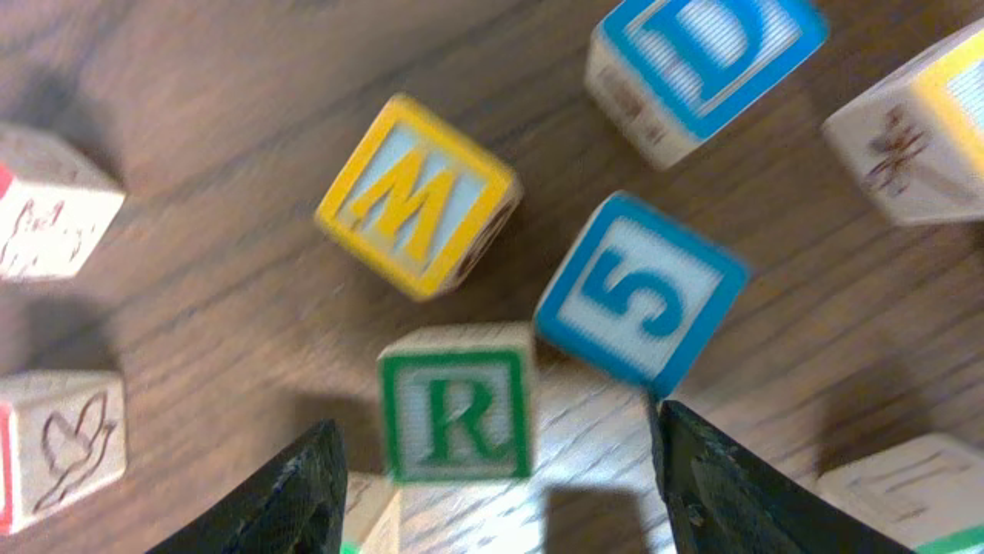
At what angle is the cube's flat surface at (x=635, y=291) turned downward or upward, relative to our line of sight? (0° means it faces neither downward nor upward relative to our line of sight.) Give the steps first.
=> Normal (right, down, forward): [-0.13, 0.02, -0.99]
Result: Downward by 3 degrees
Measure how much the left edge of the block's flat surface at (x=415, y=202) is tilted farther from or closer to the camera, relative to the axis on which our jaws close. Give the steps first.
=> Normal (right, down, forward): [-0.13, 0.01, -0.99]
Line between the fingertips: [1.00, 0.01, 0.00]
Result: Farther from the camera by 7 degrees
